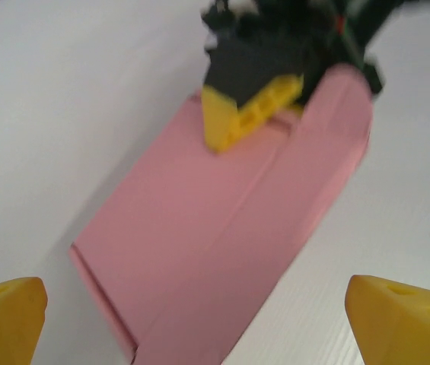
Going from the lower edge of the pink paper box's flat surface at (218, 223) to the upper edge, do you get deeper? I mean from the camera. yes
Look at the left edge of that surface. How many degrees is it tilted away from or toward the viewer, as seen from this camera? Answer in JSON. {"direction": "away", "degrees": 25}
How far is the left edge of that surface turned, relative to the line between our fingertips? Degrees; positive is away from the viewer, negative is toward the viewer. 29
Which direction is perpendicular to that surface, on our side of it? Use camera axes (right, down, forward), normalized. [-0.41, -0.42, -0.81]
